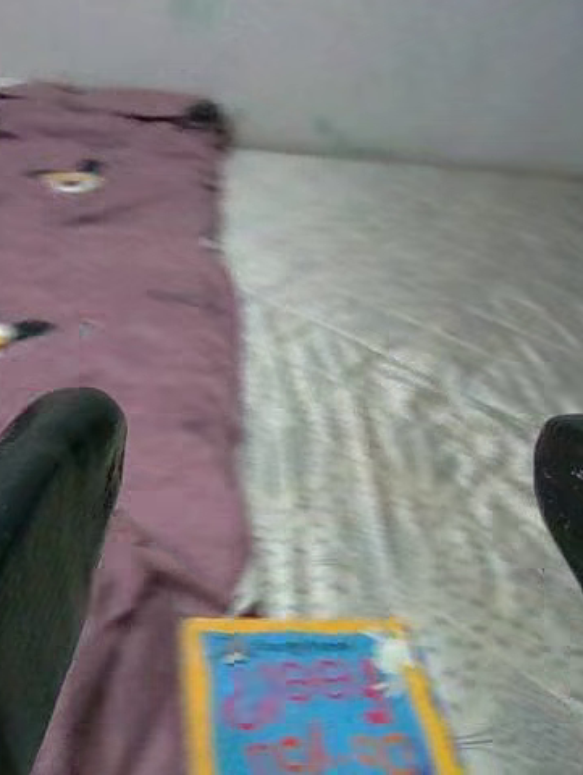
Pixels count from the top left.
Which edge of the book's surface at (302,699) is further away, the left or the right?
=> Right
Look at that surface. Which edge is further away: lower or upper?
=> Upper
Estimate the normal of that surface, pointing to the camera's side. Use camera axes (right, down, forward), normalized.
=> (0.28, -0.80, -0.52)
